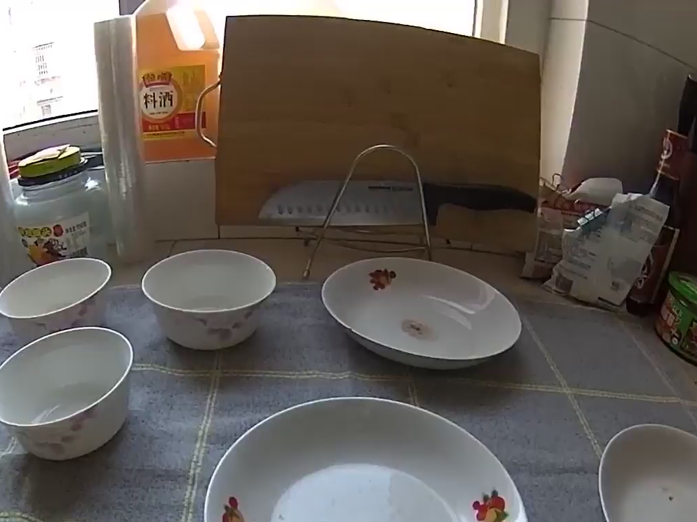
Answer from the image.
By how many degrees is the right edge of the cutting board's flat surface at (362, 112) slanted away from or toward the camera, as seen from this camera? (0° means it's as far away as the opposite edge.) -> away by 8 degrees
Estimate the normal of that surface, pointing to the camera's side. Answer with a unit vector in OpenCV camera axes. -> (0.10, 0.05, -0.99)
